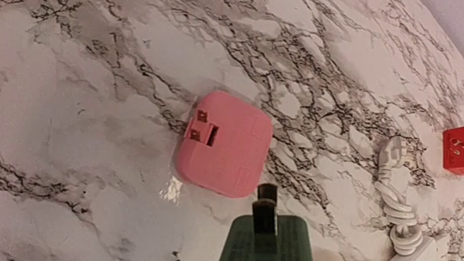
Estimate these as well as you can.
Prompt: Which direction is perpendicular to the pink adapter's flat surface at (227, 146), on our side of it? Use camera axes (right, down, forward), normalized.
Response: x=0.37, y=-0.18, z=-0.91

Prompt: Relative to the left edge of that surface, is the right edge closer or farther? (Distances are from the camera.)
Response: farther

